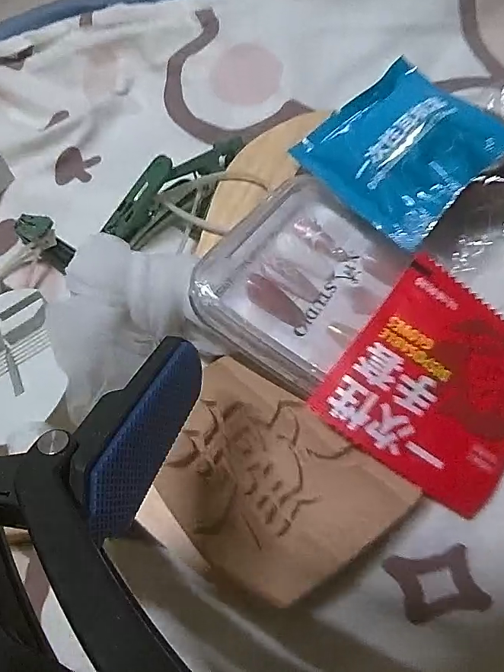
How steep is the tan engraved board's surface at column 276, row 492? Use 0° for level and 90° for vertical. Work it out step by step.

Normal (right, down, forward): [-0.16, -0.43, -0.89]
Up: [-0.24, -0.39, -0.89]
Result: 5°

